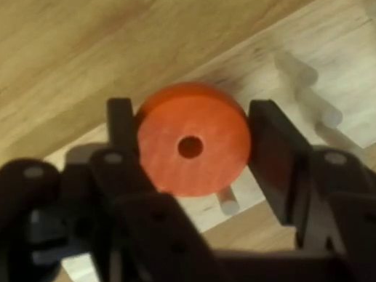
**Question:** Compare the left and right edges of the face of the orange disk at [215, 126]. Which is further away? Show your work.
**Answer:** Normal (right, down, forward): [0.09, 0.30, -0.95]
Result: the right edge

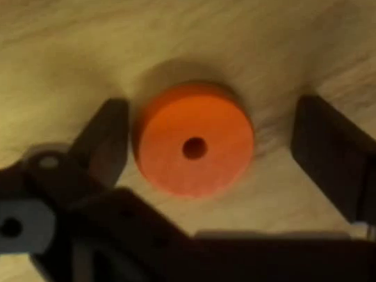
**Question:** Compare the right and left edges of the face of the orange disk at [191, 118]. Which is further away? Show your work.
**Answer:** Normal (right, down, forward): [0.19, 0.49, -0.85]
Result: the right edge

